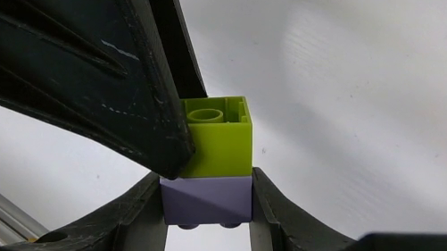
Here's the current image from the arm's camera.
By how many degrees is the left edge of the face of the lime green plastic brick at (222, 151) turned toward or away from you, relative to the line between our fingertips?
Toward by 2 degrees.
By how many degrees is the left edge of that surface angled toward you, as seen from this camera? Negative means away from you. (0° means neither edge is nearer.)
1
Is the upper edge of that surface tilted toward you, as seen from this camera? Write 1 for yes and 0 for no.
1
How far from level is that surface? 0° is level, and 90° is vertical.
18 degrees.
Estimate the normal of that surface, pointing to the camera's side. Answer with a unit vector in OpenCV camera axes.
(0.02, 0.31, -0.95)
